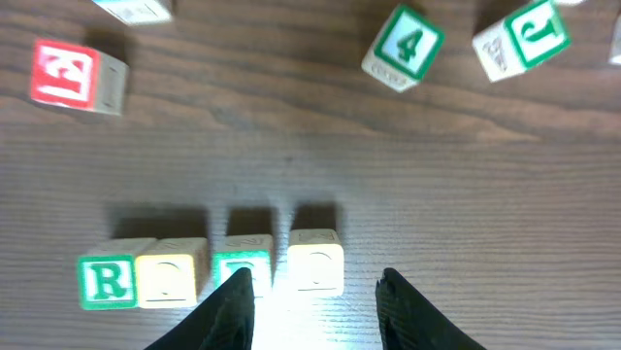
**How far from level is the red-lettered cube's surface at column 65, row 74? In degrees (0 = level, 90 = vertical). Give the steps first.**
Normal (right, down, forward): [0.06, 0.11, -0.99]
Up: [0.05, 0.10, -0.99]
Result: 1 degree.

